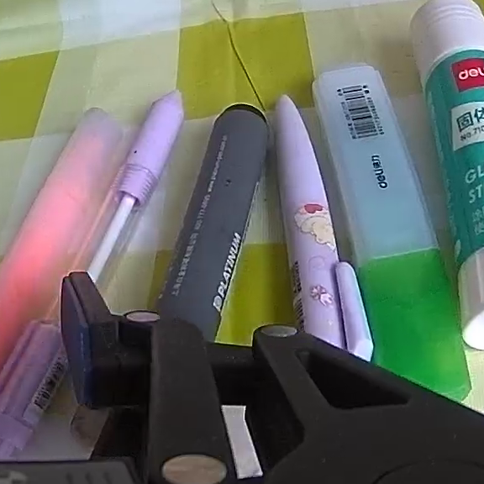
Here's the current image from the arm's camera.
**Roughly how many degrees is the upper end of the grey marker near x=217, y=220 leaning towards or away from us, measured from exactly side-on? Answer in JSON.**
{"direction": "away", "degrees": 42}

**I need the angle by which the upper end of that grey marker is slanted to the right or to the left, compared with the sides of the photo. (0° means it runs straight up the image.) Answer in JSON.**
{"direction": "right", "degrees": 15}

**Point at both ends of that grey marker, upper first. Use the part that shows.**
x=246, y=104 and x=183, y=334

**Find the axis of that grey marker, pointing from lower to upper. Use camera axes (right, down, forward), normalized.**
(0.18, -0.75, 0.63)

